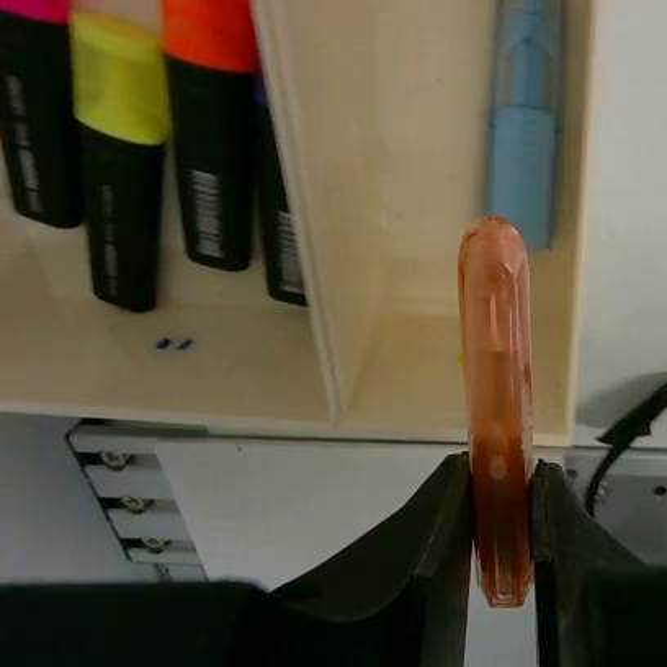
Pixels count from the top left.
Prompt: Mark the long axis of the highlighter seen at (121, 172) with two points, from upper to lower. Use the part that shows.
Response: (115, 17) and (126, 311)

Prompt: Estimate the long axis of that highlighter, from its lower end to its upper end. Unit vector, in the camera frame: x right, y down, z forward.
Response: (0.16, -0.80, -0.58)

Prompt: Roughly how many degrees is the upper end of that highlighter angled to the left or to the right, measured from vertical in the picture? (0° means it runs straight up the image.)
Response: To the left by 2°.

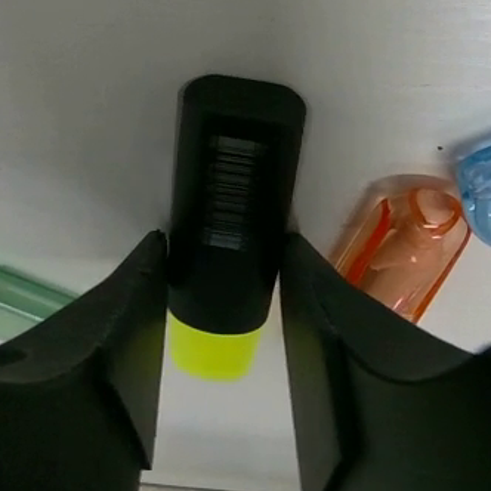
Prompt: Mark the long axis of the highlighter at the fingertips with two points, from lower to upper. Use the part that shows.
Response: (208, 378) and (249, 79)

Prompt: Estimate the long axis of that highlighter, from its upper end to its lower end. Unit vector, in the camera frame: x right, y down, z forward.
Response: (-0.11, 0.69, 0.72)

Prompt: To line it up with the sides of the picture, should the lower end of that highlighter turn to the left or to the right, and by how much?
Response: Turn it to the right by 8°.

